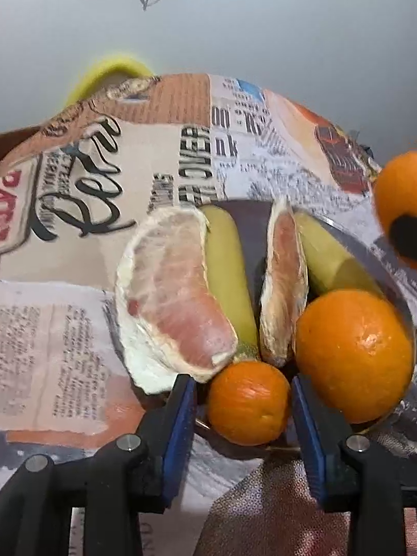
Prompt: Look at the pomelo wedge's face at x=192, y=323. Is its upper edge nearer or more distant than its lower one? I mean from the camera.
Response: more distant

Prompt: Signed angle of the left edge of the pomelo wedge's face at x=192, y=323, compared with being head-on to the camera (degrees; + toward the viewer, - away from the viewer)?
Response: -10

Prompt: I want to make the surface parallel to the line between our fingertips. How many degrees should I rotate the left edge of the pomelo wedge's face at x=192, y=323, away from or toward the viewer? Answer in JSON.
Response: {"turn": "toward", "degrees": 2}

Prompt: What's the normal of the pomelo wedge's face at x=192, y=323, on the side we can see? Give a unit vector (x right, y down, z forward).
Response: x=-0.11, y=-0.59, z=-0.80

